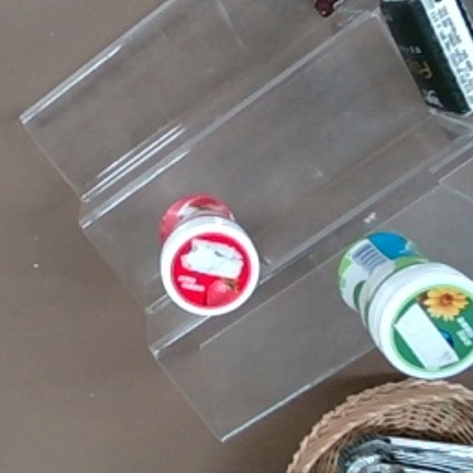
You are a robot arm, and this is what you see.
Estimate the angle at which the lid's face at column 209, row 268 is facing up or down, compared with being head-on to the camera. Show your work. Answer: Normal (right, down, forward): [0.18, 0.26, -0.95]
Result: down by 18 degrees
